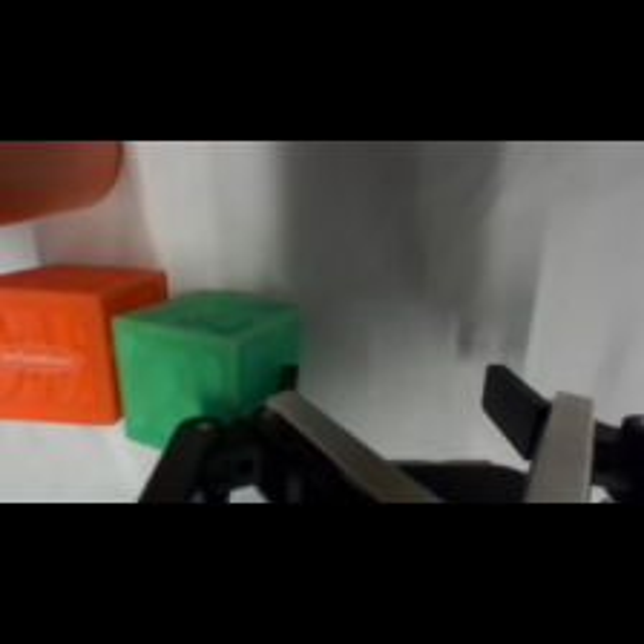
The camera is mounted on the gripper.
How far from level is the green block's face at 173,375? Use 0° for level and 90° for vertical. 13°
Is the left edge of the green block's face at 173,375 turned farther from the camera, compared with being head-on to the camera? yes
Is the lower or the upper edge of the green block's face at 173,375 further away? lower
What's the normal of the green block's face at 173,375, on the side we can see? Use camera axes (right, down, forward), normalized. x=-0.21, y=0.19, z=-0.96
